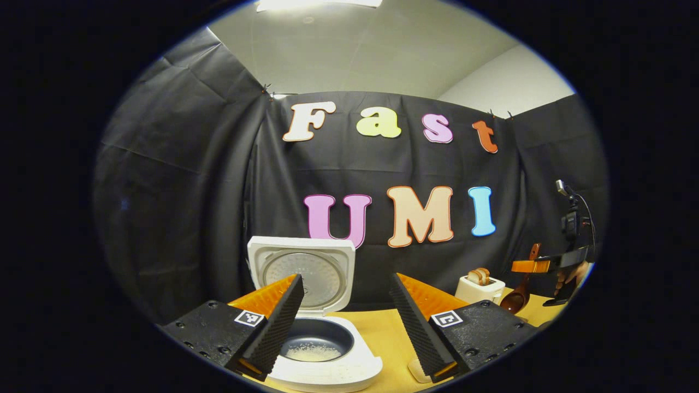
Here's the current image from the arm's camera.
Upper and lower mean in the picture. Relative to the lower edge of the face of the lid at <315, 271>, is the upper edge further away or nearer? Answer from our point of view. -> nearer
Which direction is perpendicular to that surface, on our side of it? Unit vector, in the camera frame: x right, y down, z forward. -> (0.17, 0.12, -0.98)
